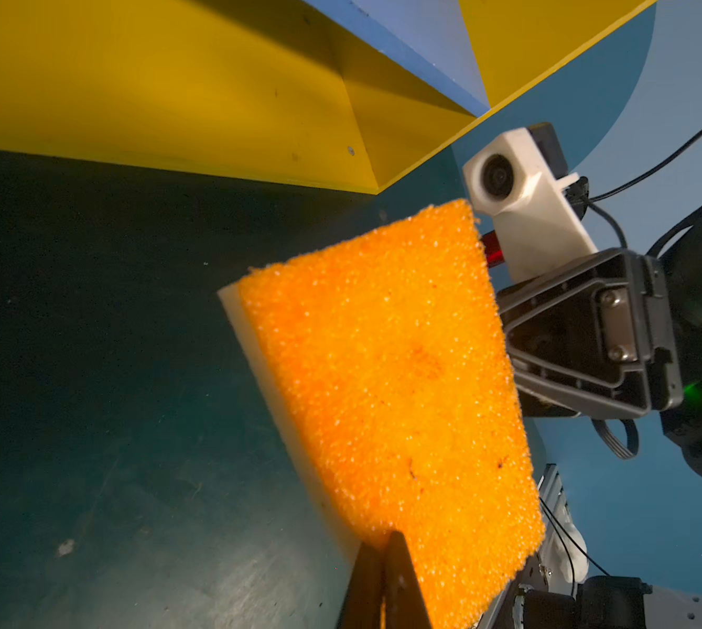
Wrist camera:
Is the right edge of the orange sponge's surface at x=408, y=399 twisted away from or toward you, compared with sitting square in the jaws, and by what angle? away by 30 deg
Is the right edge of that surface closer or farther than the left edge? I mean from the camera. farther
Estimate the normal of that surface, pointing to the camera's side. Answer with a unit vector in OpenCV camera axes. (0.44, -0.13, -0.89)
